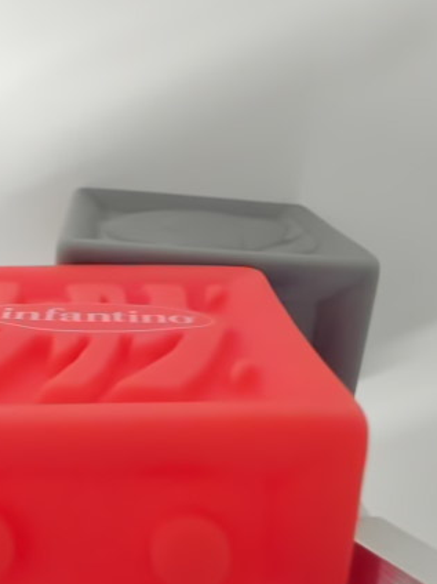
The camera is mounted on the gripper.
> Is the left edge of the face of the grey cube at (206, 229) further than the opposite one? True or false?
false
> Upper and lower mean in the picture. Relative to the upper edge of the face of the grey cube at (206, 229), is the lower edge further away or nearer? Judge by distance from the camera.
nearer
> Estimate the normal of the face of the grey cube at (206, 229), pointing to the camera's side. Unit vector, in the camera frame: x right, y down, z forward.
[0.09, -0.96, -0.27]
